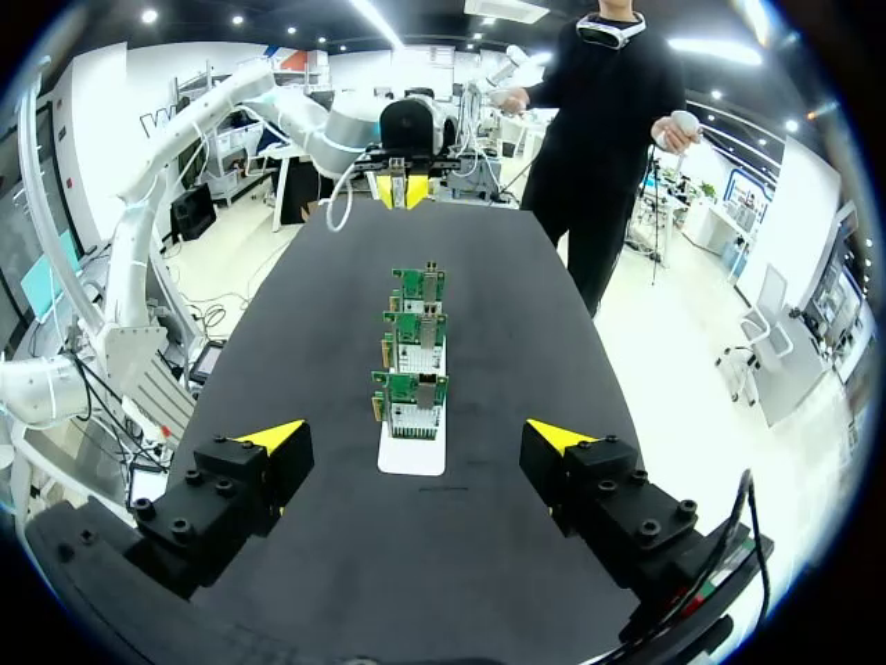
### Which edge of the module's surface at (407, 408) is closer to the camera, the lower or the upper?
the upper edge

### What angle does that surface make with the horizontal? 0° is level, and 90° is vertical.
87°

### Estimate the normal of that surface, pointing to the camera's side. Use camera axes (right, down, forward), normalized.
[0.00, 0.70, -0.71]

